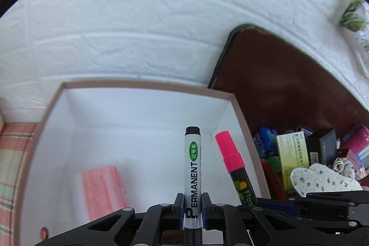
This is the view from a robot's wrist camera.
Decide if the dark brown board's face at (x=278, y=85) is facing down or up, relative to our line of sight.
down
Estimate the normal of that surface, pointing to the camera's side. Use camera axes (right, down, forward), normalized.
(0.06, 0.73, -0.69)
